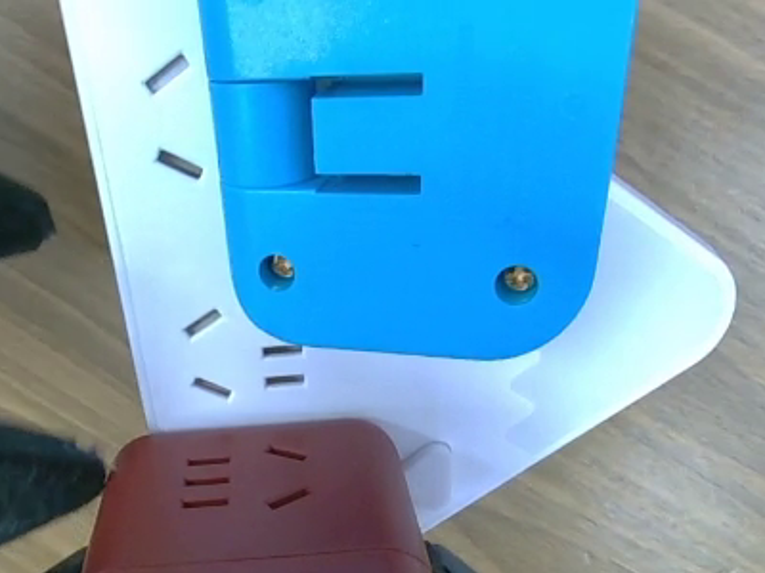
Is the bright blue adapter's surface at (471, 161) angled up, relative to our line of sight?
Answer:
no
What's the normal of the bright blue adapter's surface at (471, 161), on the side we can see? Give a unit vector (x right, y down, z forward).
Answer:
(-0.21, 0.39, -0.89)
